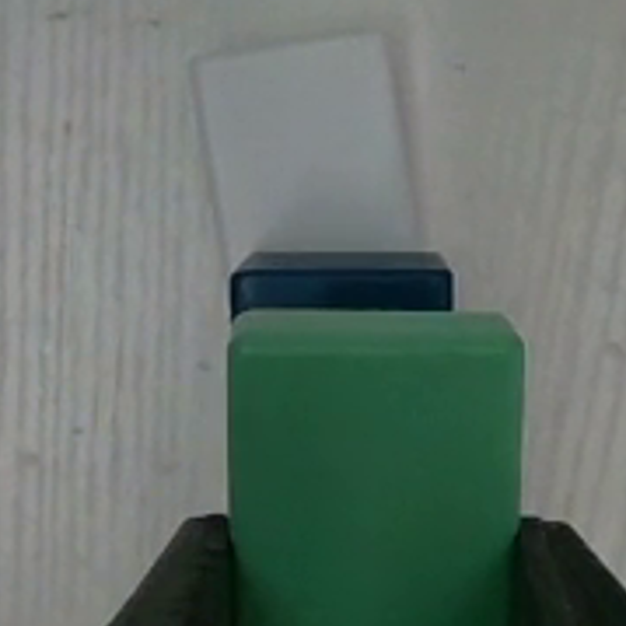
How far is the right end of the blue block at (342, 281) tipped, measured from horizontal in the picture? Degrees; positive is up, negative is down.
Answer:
0
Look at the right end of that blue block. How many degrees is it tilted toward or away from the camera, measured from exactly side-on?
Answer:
Toward by 7 degrees
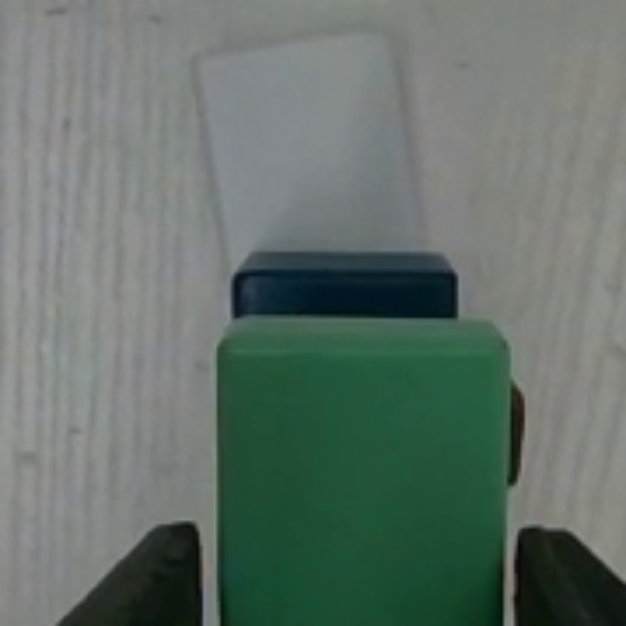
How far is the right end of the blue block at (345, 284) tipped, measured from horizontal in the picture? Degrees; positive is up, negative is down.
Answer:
-2
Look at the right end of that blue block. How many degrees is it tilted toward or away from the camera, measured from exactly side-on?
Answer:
Away by 3 degrees
